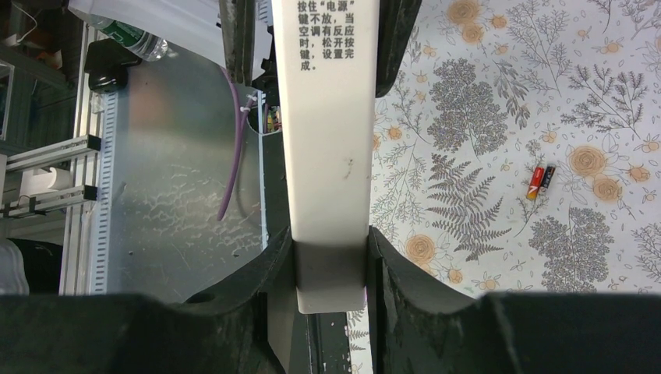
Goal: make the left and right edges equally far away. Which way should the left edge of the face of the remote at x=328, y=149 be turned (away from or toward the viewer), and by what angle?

turn it away from the viewer by 4°

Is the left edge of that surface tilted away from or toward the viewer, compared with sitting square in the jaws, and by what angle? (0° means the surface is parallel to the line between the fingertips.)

toward the viewer by 5°

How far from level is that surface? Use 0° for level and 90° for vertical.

47°

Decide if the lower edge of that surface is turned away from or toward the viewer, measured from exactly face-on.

away from the viewer

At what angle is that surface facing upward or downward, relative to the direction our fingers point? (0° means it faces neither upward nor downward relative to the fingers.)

upward by 20°

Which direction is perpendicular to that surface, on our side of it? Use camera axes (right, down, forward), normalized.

x=0.07, y=0.50, z=-0.87

